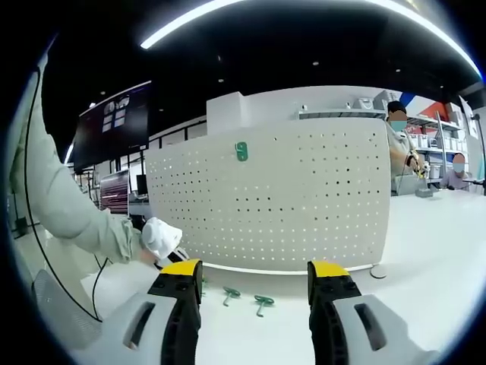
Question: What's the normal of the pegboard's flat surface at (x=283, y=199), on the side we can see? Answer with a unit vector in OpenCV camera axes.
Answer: (-0.34, 0.10, -0.94)

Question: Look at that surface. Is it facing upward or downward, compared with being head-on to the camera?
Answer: Down.

